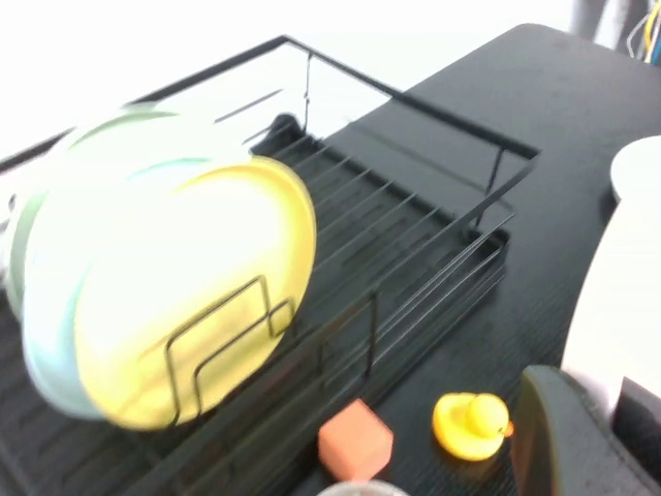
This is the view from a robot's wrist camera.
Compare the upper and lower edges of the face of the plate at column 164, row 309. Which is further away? Lower
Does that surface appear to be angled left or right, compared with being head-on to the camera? Right
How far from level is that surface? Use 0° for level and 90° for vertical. 73°
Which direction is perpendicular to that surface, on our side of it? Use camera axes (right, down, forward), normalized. x=0.68, y=0.22, z=-0.70
